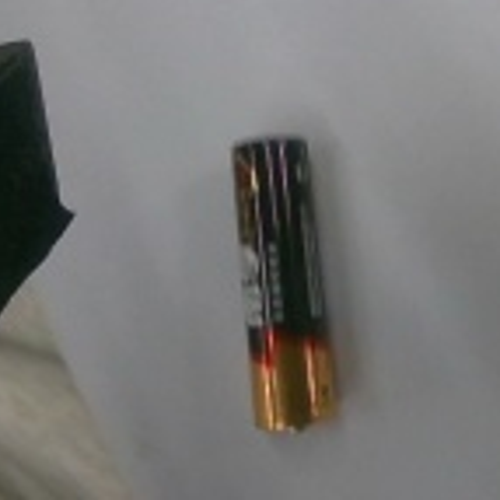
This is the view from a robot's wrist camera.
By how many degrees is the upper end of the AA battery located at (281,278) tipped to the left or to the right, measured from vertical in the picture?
6 degrees to the left.

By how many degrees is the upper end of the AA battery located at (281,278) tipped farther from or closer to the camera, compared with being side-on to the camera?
4 degrees closer to the camera.

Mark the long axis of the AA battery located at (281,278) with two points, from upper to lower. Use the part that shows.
(267,138) and (297,430)

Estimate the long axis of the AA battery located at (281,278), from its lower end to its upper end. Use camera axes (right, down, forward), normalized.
(-0.11, -0.99, -0.02)

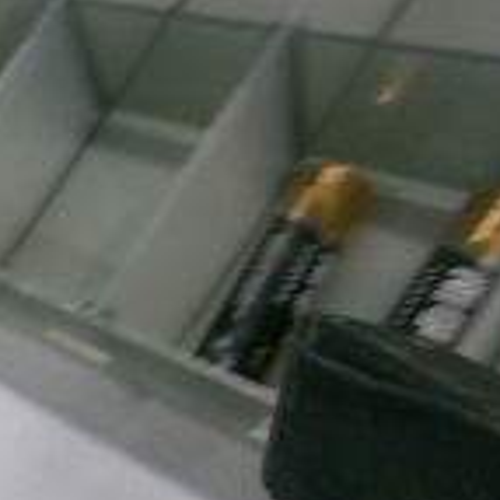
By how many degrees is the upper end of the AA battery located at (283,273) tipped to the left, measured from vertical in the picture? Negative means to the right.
-30

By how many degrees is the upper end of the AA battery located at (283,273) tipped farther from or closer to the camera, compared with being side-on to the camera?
22 degrees farther from the camera.

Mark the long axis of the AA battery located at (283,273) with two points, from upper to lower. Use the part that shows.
(345,166) and (226,370)

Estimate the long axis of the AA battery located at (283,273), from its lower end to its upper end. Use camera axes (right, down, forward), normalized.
(0.41, -0.83, 0.37)

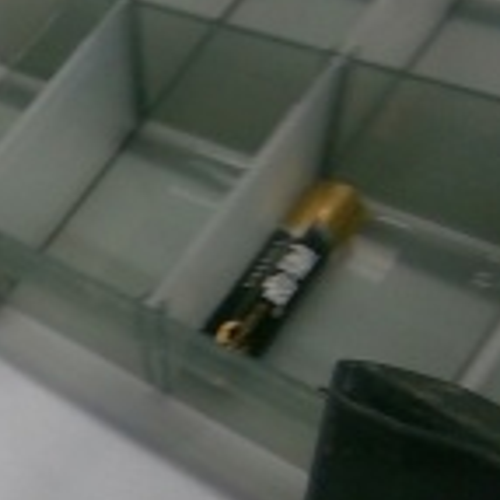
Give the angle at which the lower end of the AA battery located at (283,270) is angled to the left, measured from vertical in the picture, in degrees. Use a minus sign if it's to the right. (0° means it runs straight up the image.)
37

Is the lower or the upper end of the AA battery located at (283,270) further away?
The upper end.

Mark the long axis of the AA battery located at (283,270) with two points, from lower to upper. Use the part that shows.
(224,348) and (348,185)

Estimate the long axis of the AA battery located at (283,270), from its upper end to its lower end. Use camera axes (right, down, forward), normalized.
(-0.52, 0.76, -0.39)

